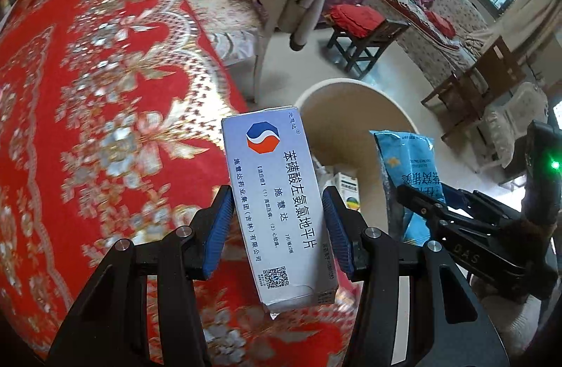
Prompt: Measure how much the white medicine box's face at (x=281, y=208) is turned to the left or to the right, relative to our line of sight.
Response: 2 degrees to the right.

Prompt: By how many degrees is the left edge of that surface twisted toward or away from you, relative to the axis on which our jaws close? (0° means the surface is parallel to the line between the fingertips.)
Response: 1 degree toward me.

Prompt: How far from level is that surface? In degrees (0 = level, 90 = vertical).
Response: 13 degrees.

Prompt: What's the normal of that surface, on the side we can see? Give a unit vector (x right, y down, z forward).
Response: [0.04, -0.10, -0.99]

